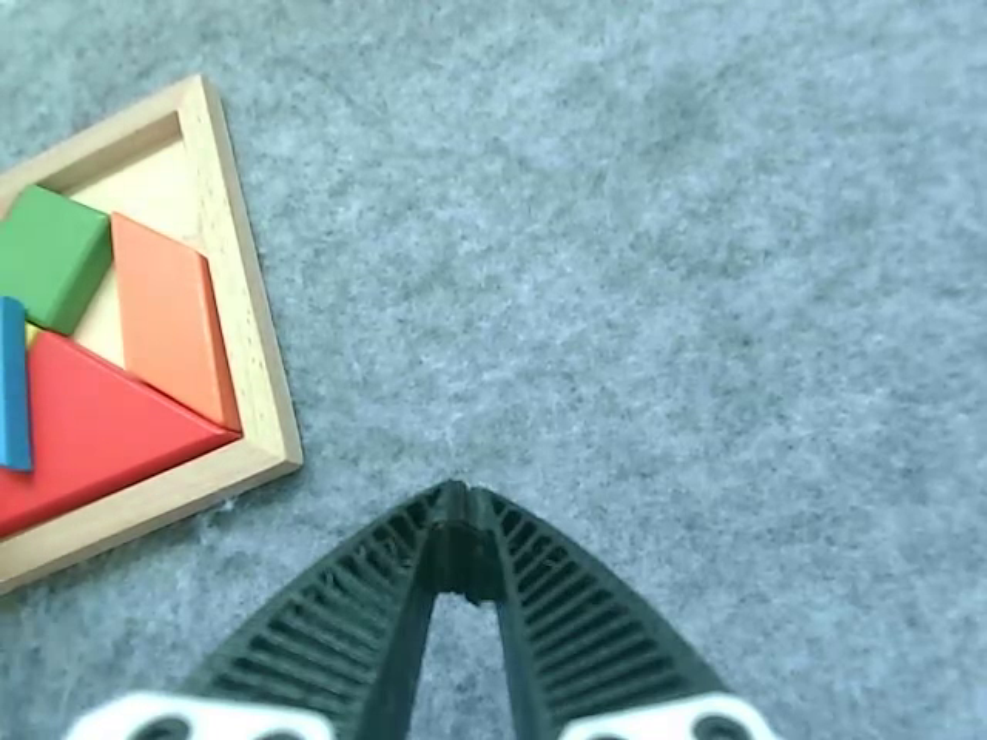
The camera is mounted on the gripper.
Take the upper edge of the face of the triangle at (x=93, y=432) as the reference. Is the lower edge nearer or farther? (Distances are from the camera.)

nearer

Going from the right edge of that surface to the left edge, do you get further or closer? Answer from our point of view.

further

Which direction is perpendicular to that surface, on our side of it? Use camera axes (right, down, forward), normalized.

(-0.28, -0.26, -0.92)

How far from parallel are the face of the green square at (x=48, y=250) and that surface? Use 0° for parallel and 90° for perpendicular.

1°

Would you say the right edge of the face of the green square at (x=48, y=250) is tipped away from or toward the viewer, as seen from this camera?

toward

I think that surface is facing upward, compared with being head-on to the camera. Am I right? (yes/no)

yes

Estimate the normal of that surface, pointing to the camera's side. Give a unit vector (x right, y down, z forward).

(-0.26, -0.26, -0.93)

